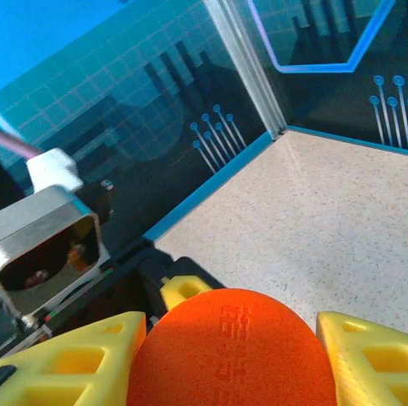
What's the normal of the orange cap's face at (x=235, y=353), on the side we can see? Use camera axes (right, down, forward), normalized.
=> x=-0.03, y=-0.70, z=-0.71
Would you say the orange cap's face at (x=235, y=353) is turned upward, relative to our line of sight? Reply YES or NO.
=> YES
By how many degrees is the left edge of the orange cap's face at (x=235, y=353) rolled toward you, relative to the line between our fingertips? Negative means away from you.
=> 2
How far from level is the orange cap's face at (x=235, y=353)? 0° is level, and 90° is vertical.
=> 29 degrees
